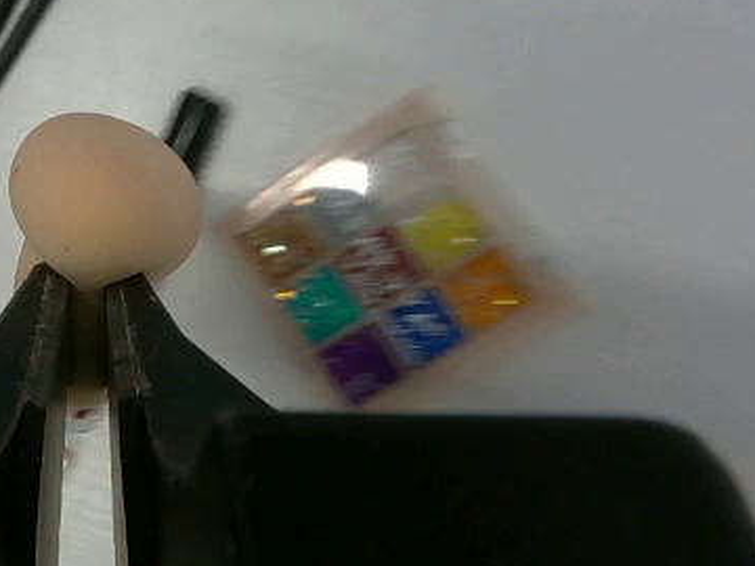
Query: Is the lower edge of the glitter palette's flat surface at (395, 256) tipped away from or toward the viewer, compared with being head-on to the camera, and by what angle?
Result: 0°
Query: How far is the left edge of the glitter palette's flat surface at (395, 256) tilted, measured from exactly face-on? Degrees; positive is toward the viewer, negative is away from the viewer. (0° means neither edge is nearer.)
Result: 6
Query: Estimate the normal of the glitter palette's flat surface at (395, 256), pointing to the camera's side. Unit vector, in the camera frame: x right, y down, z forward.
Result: (0.08, 0.03, -1.00)
